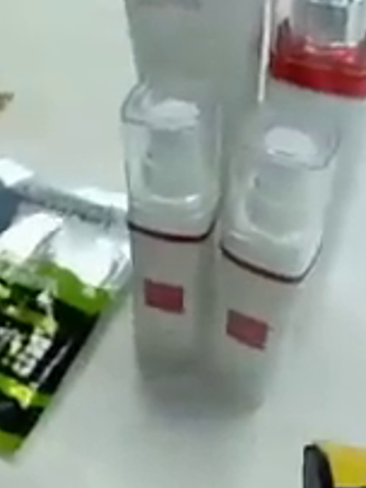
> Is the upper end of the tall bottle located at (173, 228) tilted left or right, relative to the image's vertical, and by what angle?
0°
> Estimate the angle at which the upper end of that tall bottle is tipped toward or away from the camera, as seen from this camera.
40° toward
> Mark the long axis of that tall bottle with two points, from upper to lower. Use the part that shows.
(168, 84) and (168, 372)
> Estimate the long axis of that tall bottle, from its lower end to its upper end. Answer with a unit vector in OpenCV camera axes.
[0.02, -0.79, -0.62]
